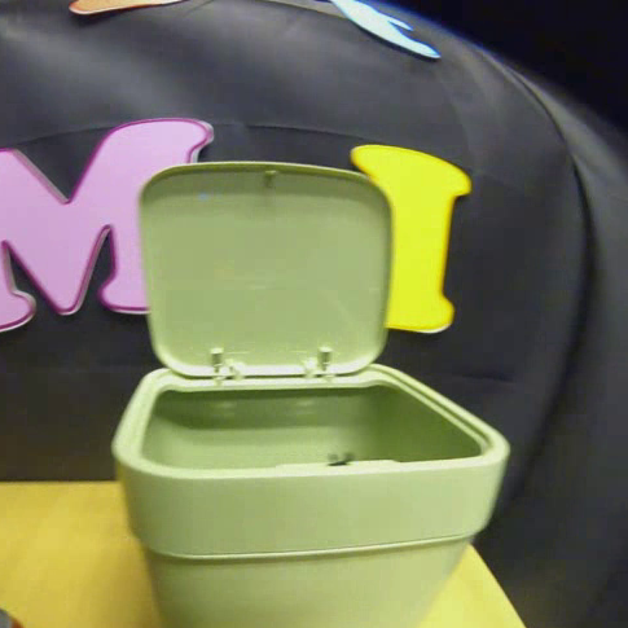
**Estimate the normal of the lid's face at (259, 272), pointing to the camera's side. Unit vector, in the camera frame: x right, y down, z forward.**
x=0.26, y=0.27, z=-0.93

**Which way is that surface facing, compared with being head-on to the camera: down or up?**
Down.

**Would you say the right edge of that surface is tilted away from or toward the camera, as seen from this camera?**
Away.

